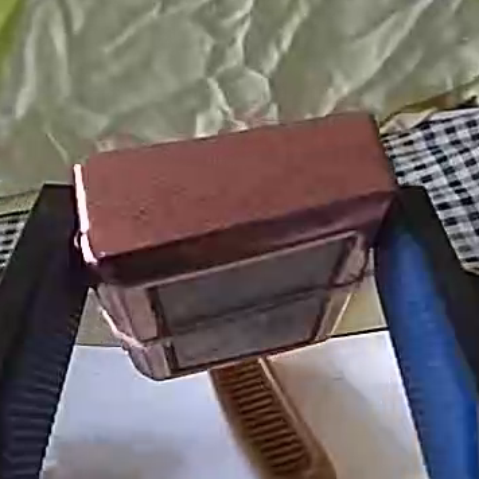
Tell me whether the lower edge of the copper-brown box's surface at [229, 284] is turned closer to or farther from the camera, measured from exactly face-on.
Farther from the camera
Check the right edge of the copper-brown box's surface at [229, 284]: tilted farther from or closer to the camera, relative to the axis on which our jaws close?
Farther from the camera
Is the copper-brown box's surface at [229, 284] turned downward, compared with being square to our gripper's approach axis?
Yes
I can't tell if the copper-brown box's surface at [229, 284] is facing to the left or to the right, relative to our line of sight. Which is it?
To the right
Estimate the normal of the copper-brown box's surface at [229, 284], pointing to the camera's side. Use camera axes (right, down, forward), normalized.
[0.24, 0.80, -0.55]
